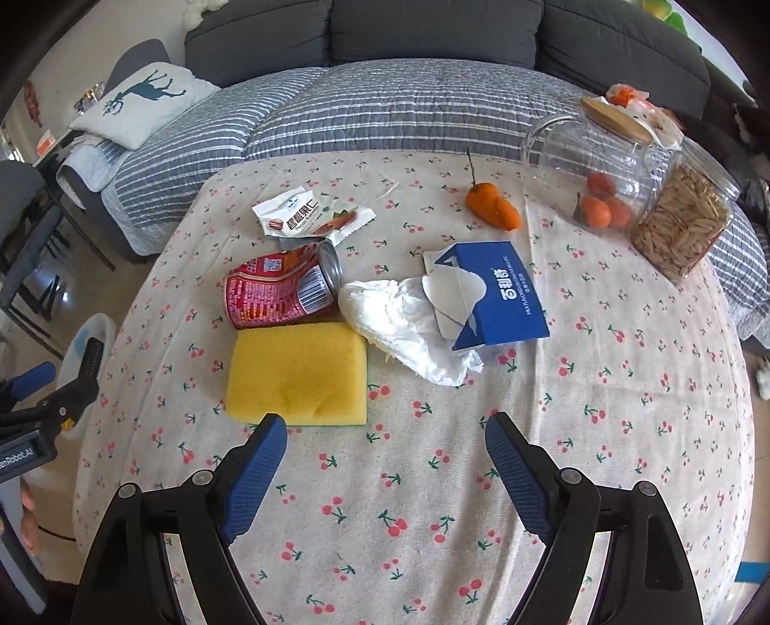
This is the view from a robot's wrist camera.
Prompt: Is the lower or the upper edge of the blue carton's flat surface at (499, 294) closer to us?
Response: Lower

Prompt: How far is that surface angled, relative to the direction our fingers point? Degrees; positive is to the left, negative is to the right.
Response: 9

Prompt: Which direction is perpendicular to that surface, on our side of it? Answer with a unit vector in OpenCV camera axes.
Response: (-0.12, -0.56, -0.82)

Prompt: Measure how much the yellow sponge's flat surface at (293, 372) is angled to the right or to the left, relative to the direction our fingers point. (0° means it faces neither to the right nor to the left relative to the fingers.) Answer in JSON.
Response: {"direction": "left", "degrees": 5}

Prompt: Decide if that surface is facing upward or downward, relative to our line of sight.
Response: Up

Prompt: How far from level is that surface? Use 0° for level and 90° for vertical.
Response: 1°

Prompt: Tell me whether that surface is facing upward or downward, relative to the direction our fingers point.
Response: Up

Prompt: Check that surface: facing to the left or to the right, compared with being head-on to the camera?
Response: Left

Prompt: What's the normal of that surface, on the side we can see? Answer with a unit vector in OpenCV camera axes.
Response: (-0.07, -0.52, -0.85)

